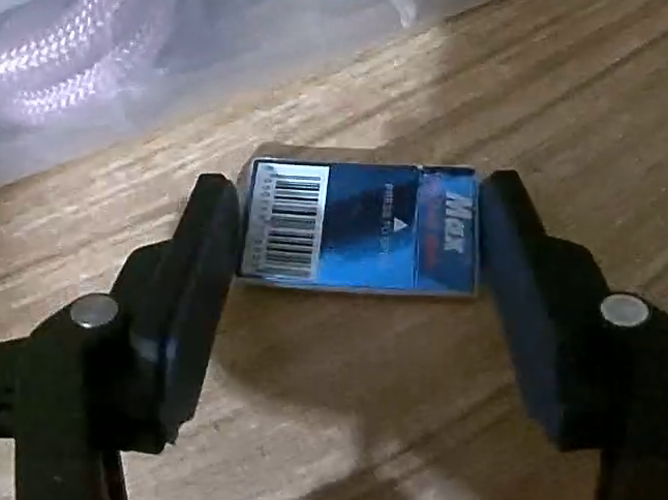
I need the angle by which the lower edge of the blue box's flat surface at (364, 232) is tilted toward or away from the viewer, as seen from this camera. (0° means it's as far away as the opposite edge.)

Toward by 14 degrees

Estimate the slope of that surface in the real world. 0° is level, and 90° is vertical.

5 degrees

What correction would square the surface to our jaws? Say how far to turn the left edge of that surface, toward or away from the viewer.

Turn it toward the viewer by 3 degrees

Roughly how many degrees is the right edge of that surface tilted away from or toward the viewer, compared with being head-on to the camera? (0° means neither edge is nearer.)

Toward by 2 degrees

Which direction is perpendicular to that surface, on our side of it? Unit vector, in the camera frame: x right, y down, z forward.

x=-0.08, y=-0.22, z=-0.97

